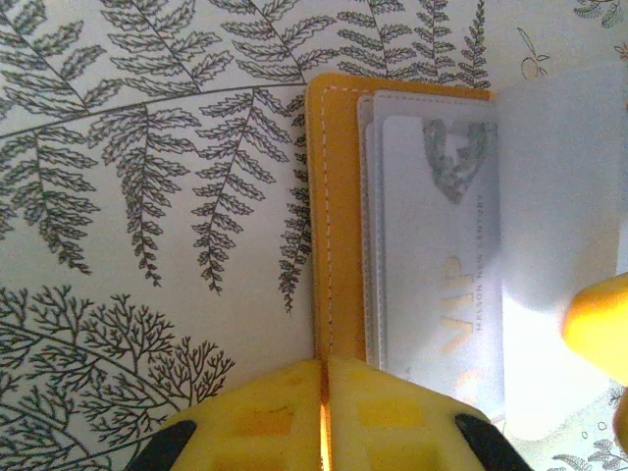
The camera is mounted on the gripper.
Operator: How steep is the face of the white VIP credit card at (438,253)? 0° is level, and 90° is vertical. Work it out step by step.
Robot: Normal (right, down, forward): [0.42, 0.08, -0.90]
Up: [0.45, 0.04, -0.89]
Result: 3°
